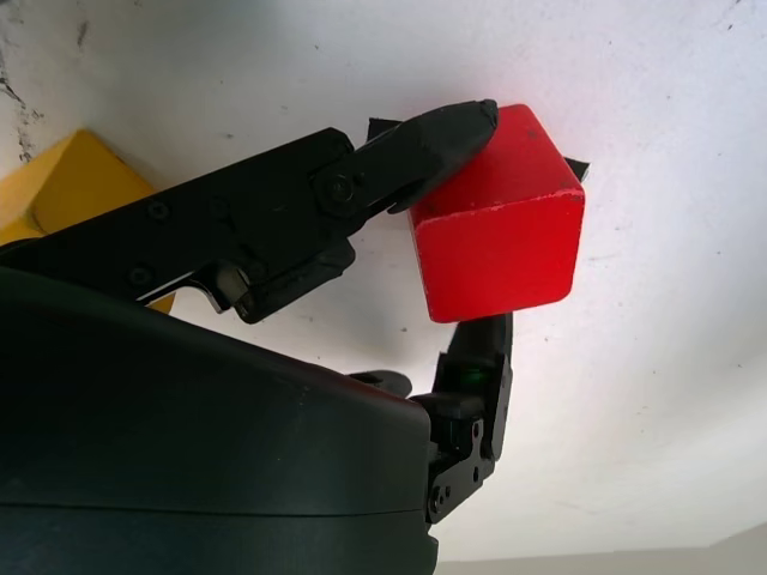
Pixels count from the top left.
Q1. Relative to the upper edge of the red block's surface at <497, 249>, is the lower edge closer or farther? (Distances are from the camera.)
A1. Farther

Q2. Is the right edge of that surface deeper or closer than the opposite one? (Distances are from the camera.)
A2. Deeper

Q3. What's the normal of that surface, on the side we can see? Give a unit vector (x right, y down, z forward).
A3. (0.11, 0.67, -0.73)

